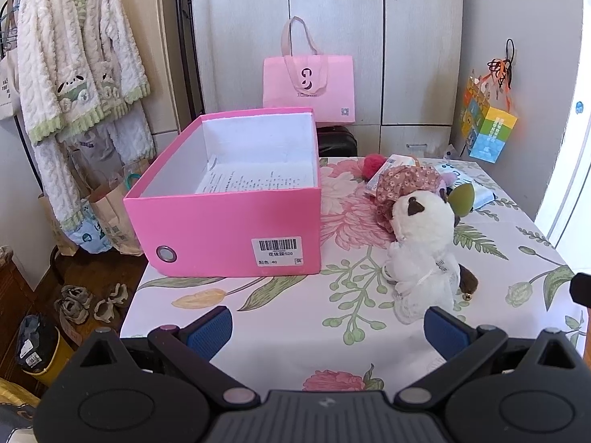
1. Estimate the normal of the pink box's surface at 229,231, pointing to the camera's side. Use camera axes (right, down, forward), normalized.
(-0.02, 0.60, -0.80)
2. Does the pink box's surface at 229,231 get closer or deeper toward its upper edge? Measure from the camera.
Closer.
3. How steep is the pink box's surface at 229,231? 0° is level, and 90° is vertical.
90 deg.
